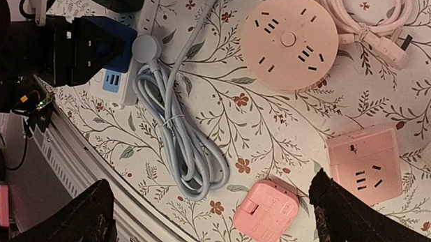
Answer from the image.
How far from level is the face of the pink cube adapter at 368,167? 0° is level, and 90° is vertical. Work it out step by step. Normal (right, down, forward): x=-0.39, y=0.00, z=-0.92
Up: x=-0.38, y=0.01, z=-0.92
Result: 1 degree
